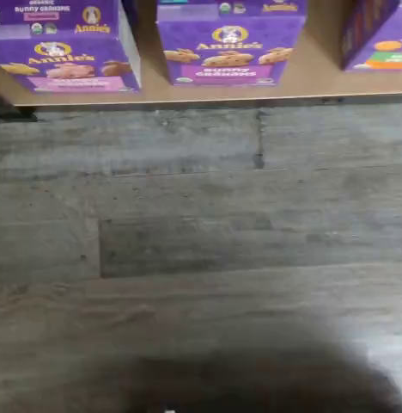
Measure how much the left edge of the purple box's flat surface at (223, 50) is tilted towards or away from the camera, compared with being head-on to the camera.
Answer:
towards by 3°
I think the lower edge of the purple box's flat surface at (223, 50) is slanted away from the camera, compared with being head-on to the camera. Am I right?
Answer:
yes
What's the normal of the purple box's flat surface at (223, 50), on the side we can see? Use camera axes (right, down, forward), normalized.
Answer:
[0.01, 1.00, -0.09]
